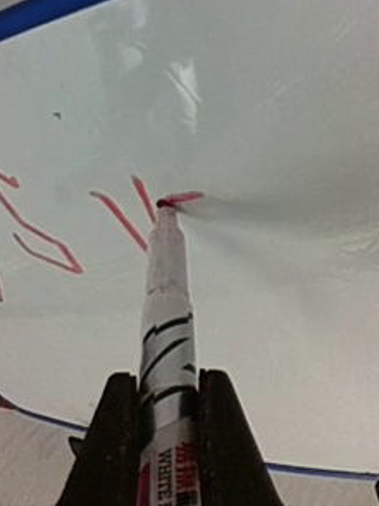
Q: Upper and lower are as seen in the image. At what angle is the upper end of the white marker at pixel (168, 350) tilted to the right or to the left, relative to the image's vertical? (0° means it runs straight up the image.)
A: 0 degrees.
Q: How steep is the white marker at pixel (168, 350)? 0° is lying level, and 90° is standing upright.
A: 28 degrees.
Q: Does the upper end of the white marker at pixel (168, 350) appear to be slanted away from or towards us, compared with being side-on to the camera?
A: Away.
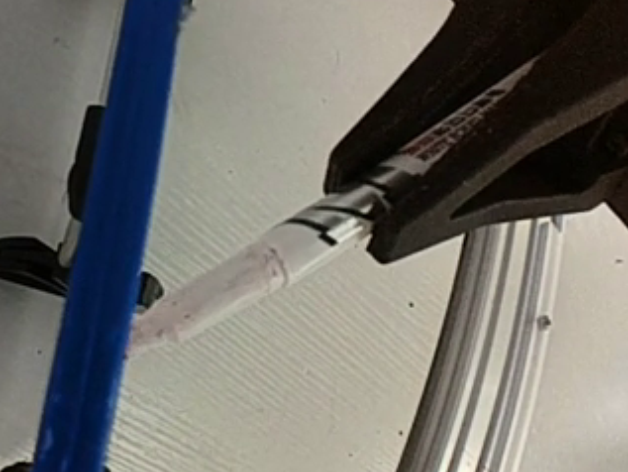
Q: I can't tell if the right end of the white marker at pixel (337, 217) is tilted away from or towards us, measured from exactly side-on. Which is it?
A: Away.
